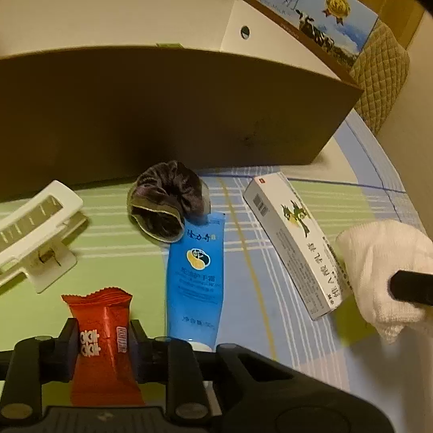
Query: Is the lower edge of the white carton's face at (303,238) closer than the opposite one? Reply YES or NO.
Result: YES
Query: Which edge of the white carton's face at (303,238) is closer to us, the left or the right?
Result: left
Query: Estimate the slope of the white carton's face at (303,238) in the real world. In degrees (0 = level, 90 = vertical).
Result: 3°
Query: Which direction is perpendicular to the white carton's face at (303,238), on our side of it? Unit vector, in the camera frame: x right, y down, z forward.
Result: [0.35, -0.57, -0.74]
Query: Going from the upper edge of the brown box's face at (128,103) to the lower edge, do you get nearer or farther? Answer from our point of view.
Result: farther
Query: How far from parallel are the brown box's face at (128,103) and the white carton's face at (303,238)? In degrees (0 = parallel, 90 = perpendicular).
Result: 87°
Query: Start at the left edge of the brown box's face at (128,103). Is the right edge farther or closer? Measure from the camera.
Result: farther
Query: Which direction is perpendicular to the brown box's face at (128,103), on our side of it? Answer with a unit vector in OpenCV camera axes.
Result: [0.37, 0.85, -0.39]
